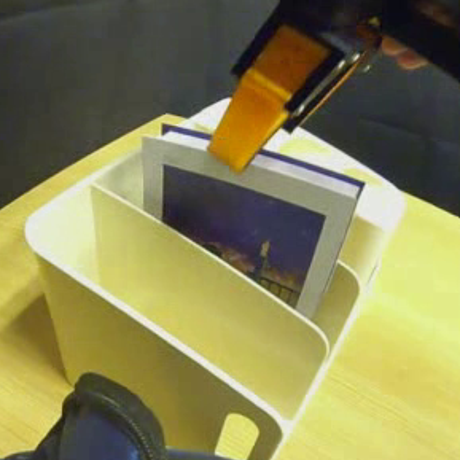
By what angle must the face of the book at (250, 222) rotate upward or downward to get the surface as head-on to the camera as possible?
Turn it 27 deg upward
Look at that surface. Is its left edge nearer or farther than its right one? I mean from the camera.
Farther
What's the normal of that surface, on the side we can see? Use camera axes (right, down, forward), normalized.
x=-0.42, y=0.44, z=-0.79
